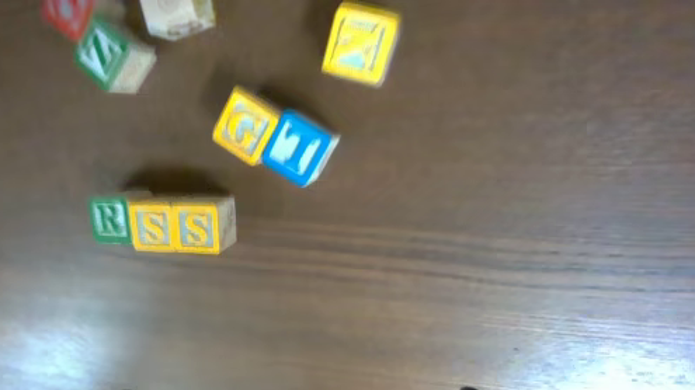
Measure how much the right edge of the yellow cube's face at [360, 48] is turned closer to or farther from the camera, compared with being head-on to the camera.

Closer by 6°.

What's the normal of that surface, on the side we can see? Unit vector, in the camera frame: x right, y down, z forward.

x=-0.13, y=0.19, z=-0.97

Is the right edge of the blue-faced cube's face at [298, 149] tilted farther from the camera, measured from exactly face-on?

Nope.

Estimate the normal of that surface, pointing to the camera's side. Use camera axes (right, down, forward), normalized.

x=-0.13, y=0.16, z=-0.98

